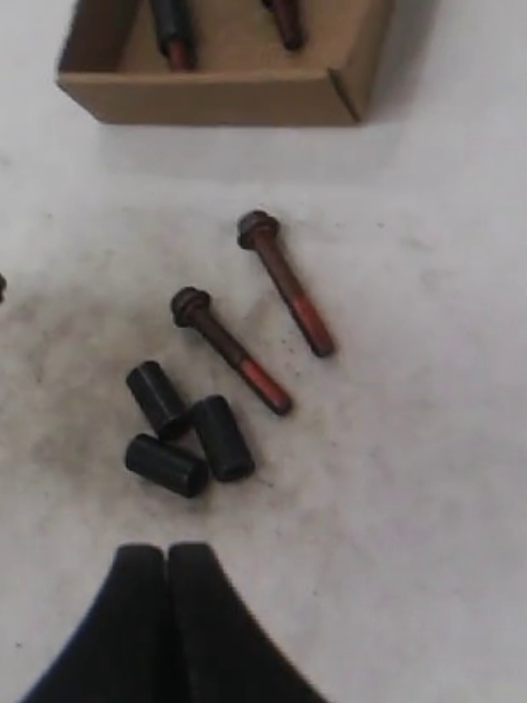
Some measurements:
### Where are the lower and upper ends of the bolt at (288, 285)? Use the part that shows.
(328, 356) and (248, 213)

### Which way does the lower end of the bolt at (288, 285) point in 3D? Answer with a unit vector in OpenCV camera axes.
(0.42, 0.81, -0.41)

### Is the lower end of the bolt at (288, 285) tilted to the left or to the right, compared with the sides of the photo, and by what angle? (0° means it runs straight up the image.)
29° right.

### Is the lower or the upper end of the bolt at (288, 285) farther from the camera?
Upper.

